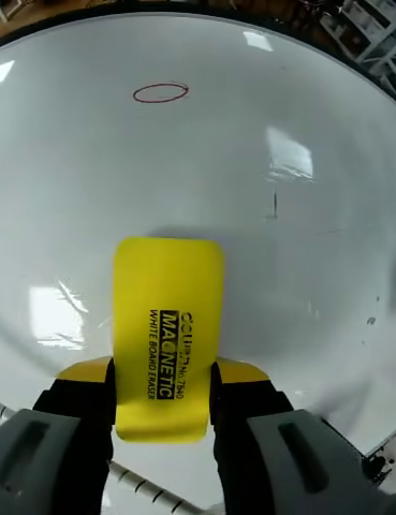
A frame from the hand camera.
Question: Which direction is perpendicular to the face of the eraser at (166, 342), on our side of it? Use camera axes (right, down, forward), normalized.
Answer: x=0.20, y=-0.12, z=-0.97

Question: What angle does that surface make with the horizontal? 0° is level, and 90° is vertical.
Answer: 5 degrees.

